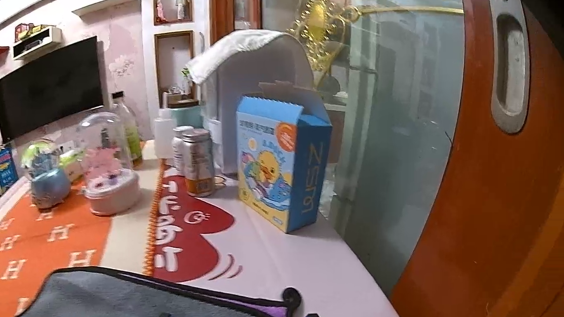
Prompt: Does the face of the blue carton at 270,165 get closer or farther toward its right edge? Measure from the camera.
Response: Closer.

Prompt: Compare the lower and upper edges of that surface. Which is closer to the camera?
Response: Upper.

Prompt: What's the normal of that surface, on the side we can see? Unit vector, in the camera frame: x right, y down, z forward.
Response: x=-0.74, y=0.16, z=-0.66

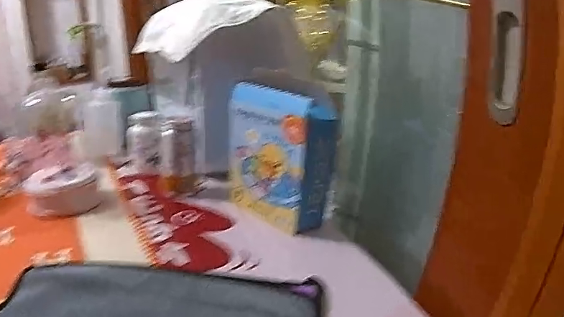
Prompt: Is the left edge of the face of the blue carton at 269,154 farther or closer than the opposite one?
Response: Farther.

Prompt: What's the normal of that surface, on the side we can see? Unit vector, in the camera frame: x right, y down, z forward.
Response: x=-0.64, y=0.13, z=-0.76

